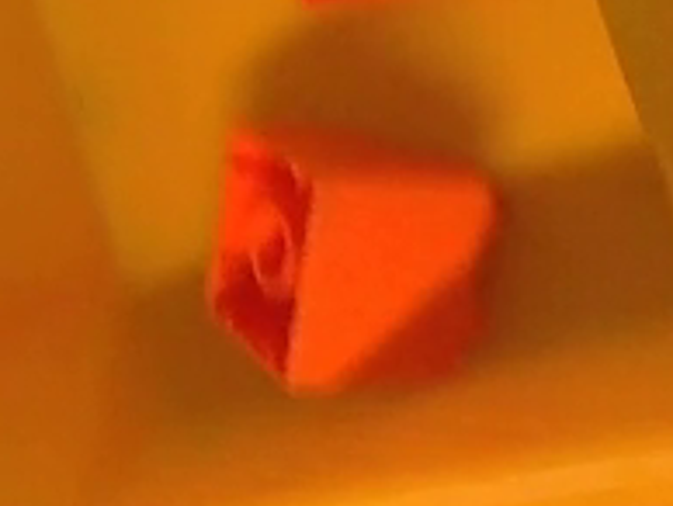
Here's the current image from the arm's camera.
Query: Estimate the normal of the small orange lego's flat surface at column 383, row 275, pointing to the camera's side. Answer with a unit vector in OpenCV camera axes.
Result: (0.46, 0.06, -0.89)
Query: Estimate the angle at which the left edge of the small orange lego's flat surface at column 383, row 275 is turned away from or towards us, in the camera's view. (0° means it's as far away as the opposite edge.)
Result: Towards us by 29 deg.
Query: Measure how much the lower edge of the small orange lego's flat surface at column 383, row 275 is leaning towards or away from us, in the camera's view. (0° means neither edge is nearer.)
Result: Away from us by 5 deg.
